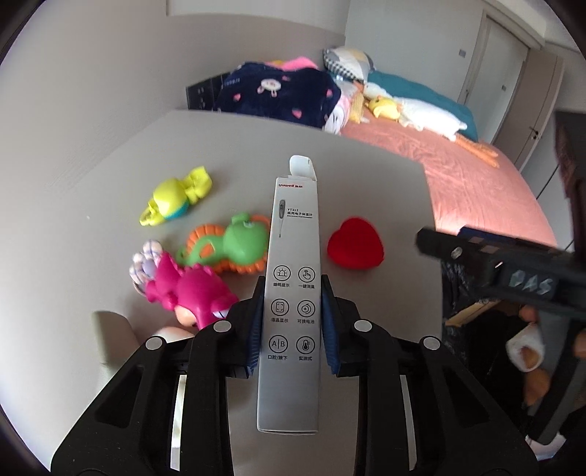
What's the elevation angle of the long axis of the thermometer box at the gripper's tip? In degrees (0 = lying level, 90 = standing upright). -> 7°
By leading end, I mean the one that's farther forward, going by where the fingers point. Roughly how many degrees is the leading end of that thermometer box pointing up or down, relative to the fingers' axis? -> 43° up
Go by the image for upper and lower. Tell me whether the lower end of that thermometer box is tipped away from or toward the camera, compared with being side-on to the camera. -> toward the camera
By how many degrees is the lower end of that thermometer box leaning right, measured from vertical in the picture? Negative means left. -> -2
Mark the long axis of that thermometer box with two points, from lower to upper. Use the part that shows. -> (x=287, y=433) and (x=298, y=155)
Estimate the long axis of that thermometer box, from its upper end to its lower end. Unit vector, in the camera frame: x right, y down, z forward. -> (-0.04, 0.86, -0.50)
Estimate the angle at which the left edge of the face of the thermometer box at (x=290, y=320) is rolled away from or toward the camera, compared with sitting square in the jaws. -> 4° toward the camera
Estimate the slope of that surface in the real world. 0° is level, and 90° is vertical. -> 7°
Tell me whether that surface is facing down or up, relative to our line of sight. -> up
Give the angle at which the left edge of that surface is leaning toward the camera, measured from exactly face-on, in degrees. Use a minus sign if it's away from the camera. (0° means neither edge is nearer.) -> 4
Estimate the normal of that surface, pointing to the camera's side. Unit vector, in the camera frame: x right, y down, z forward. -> (0.08, -0.50, -0.86)
